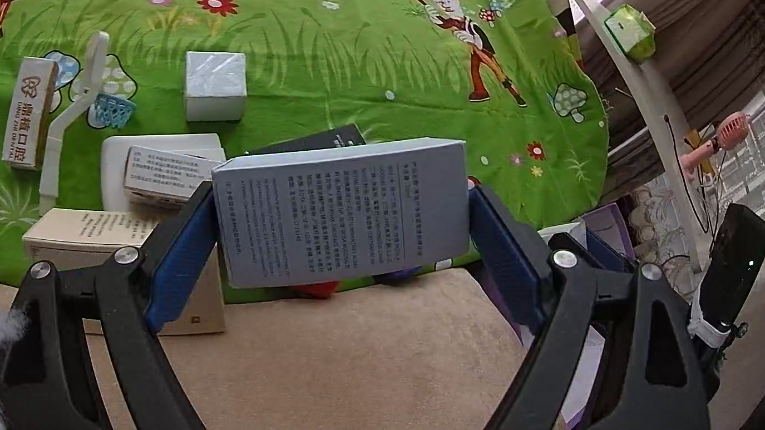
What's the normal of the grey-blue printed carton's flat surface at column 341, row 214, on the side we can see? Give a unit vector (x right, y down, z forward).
x=0.19, y=0.26, z=-0.95
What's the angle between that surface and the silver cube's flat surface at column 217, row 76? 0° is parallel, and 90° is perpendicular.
34°
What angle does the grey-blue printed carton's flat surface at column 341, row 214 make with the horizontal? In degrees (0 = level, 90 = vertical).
36°
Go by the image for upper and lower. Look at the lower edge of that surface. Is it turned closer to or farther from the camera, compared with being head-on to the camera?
Farther
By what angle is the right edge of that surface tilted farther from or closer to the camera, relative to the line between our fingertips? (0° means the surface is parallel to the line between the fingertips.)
Farther by 4°
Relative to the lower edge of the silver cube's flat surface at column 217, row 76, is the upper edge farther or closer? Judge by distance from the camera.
Farther
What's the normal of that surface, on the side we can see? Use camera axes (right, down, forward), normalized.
x=0.46, y=-0.25, z=-0.85
